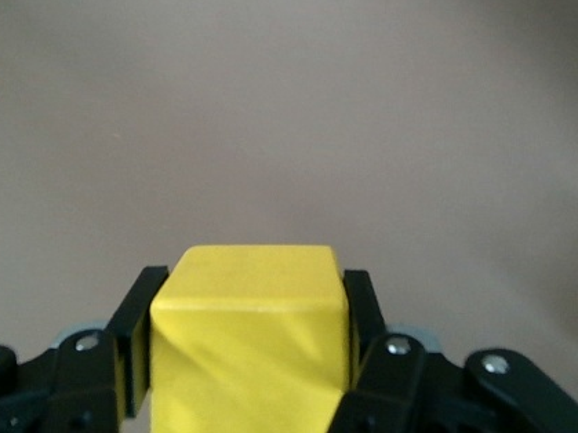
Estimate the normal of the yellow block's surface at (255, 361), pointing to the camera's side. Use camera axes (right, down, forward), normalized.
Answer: [0.01, 0.18, -0.98]
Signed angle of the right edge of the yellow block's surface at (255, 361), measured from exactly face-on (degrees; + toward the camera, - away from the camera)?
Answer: 3
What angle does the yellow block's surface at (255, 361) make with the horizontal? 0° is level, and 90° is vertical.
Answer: 9°
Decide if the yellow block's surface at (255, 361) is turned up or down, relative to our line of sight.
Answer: Down
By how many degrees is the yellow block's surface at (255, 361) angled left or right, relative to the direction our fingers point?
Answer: 1° right
